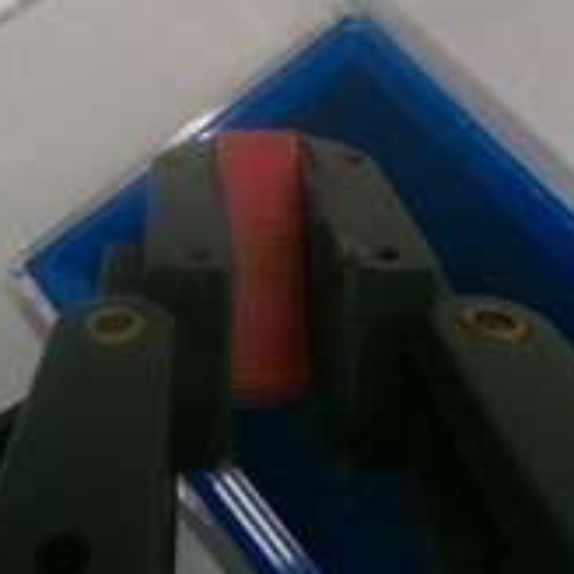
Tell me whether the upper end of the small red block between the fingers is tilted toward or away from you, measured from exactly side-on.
Away.
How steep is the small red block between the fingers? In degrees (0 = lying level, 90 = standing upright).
8 deg.
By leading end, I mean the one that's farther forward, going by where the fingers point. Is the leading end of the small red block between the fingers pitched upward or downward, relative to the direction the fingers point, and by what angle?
Up by 43 deg.
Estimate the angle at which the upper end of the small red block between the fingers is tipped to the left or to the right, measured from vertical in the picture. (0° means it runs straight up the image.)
Left by 4 deg.
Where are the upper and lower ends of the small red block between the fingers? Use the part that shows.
258,129 and 279,404
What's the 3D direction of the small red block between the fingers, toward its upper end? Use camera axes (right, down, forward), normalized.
[-0.08, -0.94, 0.33]
